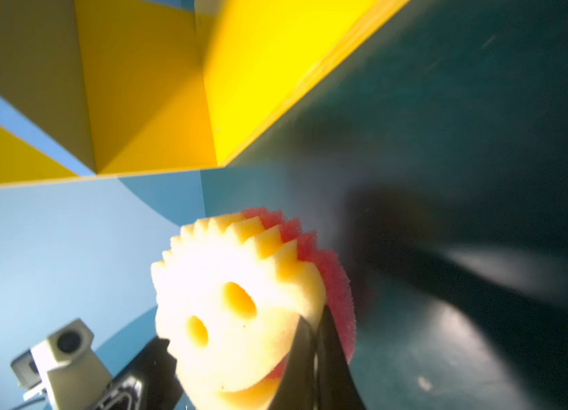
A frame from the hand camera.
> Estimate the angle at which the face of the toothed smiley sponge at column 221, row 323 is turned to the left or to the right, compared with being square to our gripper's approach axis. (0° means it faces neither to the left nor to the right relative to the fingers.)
30 deg to the left
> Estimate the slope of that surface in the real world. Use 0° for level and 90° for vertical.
28 deg
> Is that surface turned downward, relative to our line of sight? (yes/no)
yes
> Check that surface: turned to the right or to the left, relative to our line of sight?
to the left
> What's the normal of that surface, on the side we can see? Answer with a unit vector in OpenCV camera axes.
x=-0.56, y=0.11, z=-0.82
